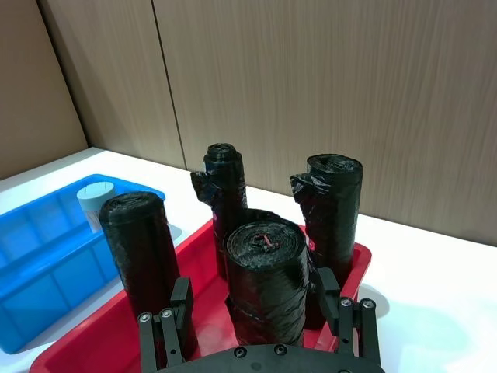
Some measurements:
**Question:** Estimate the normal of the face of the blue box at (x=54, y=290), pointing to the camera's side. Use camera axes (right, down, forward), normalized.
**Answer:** x=0.85, y=0.23, z=-0.48

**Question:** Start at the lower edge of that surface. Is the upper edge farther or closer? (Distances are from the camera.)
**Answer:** closer

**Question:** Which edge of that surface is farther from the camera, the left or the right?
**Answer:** the right edge

